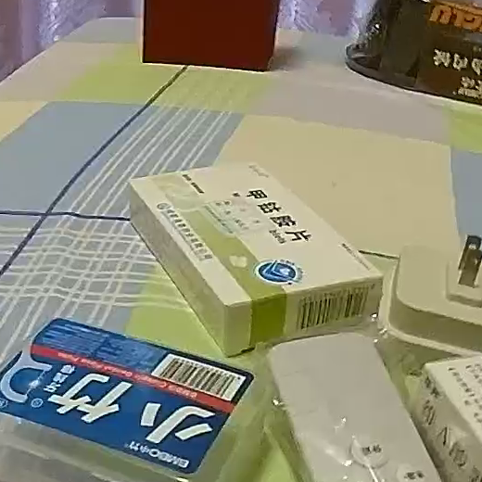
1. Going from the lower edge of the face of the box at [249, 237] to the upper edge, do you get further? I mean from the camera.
yes
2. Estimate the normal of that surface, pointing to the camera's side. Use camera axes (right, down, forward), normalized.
(0.07, -0.86, -0.51)
